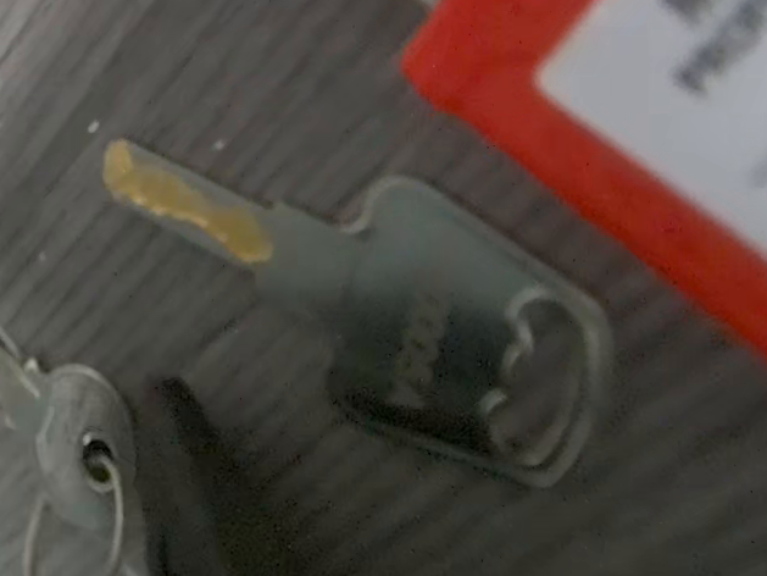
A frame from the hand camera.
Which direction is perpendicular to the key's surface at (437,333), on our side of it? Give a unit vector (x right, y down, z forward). (-0.28, 0.24, -0.93)
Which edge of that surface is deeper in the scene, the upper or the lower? The lower edge.
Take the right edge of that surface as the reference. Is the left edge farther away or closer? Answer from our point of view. Farther away.
